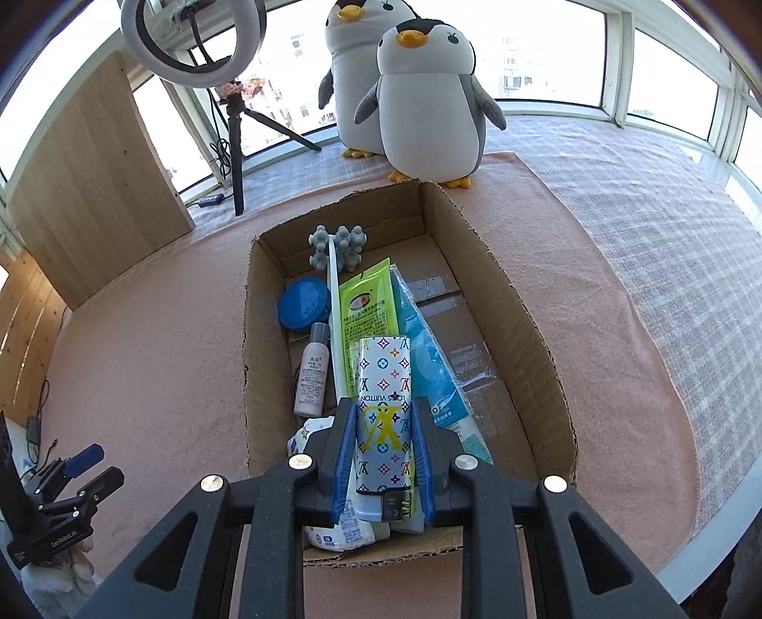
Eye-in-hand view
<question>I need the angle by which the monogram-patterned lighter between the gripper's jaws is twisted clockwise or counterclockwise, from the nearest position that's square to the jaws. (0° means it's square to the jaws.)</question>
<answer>CW by 2 degrees</answer>
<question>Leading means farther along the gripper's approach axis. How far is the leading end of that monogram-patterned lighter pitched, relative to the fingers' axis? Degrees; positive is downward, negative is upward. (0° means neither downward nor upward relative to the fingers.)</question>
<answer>-59</answer>
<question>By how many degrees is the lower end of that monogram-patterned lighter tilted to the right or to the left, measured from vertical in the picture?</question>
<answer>left by 2 degrees</answer>
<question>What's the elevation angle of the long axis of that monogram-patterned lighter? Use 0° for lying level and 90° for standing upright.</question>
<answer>13 degrees</answer>
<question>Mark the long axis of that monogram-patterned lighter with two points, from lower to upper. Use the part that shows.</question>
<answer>(x=381, y=521) and (x=386, y=335)</answer>
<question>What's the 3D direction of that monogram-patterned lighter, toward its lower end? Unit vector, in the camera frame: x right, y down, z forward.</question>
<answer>x=-0.03, y=0.94, z=-0.35</answer>
